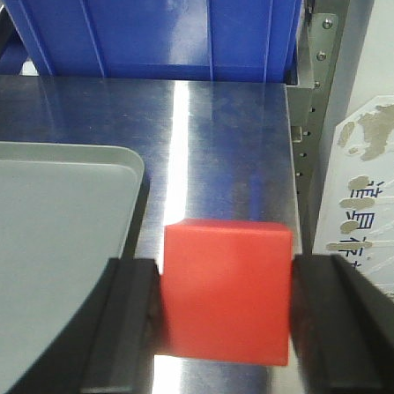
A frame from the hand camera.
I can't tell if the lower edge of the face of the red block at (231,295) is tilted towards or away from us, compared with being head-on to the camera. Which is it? Away from us.
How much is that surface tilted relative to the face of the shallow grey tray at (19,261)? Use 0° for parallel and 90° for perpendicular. 49 degrees.
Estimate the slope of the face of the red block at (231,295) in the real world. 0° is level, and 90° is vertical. 51 degrees.
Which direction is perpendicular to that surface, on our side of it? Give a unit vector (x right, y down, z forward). [-0.13, 0.10, -0.99]
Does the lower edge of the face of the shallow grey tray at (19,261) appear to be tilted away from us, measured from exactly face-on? Nope.
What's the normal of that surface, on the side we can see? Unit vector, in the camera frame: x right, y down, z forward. [-0.04, -0.69, -0.73]
